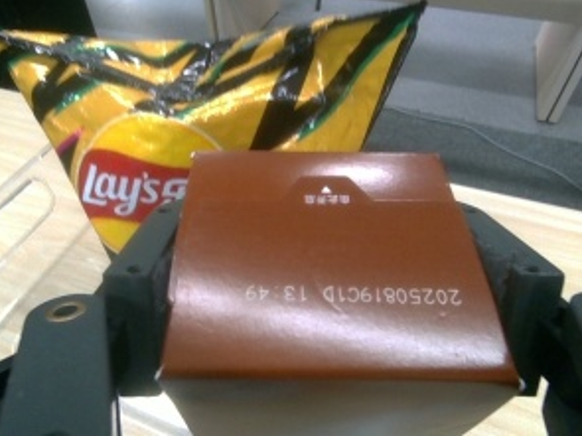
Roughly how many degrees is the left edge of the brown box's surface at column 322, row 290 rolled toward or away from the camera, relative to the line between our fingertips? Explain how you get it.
Normal (right, down, forward): x=0.04, y=-0.65, z=-0.76
Line between the fingertips: x=1.00, y=0.00, z=0.05
Result: 0°
